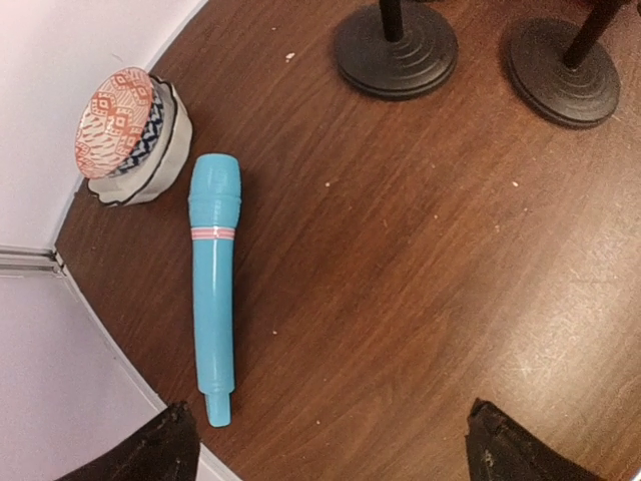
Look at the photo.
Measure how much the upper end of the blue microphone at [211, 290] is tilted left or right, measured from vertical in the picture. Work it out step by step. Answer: Ends: upper [217, 154]; lower [218, 426]
Result: 0 deg
